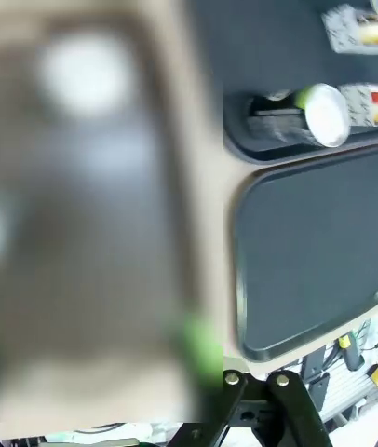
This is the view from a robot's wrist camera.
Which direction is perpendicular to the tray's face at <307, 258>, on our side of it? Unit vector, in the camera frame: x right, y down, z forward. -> x=0.36, y=0.25, z=-0.90
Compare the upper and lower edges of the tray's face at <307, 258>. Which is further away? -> the lower edge
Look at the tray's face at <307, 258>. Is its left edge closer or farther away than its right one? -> closer
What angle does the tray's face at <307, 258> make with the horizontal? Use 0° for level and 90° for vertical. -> 0°
